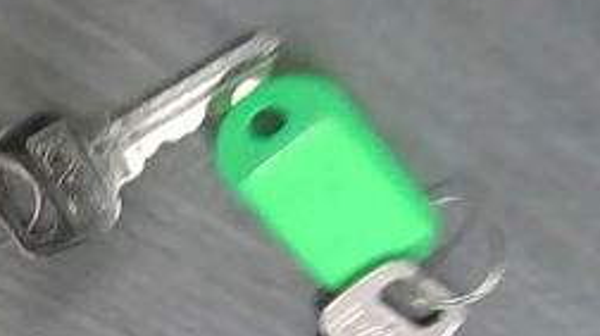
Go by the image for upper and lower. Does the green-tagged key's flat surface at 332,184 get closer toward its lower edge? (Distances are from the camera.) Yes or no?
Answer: No.
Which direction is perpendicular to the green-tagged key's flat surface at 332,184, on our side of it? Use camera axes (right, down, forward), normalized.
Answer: (0.26, 0.47, -0.85)
